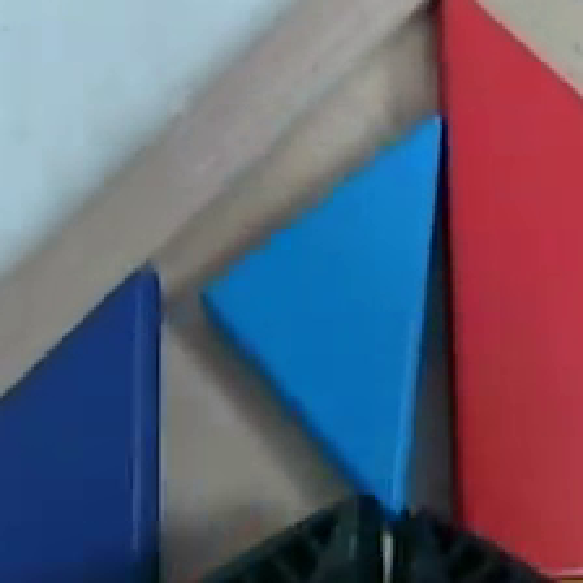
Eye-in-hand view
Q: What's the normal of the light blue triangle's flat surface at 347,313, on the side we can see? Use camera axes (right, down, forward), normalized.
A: x=-0.09, y=-0.20, z=-0.98
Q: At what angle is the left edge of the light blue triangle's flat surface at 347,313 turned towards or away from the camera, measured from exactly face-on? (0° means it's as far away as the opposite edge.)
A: 3 deg away
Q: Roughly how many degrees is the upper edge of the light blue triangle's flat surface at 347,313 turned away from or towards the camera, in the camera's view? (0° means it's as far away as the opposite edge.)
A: 11 deg away
